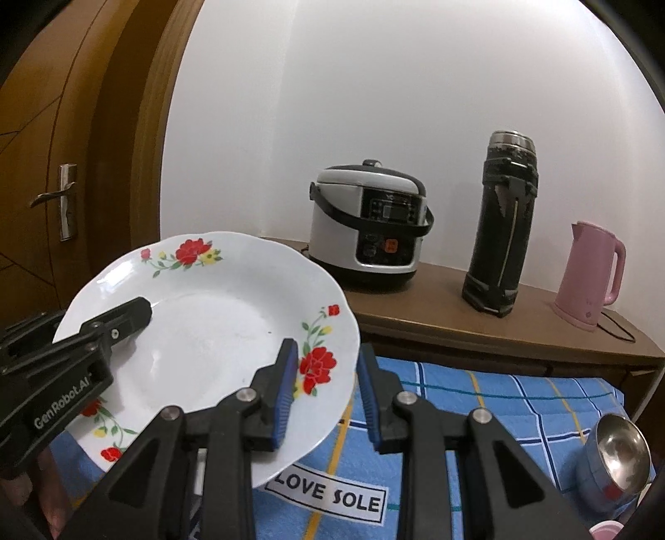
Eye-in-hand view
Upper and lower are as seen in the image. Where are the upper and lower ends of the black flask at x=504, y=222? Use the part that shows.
x=507, y=130 and x=485, y=312
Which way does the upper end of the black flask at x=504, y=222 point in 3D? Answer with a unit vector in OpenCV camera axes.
x=0.09, y=-0.97, z=-0.24
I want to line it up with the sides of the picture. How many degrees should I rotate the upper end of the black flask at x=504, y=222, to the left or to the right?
Turn it 7° left
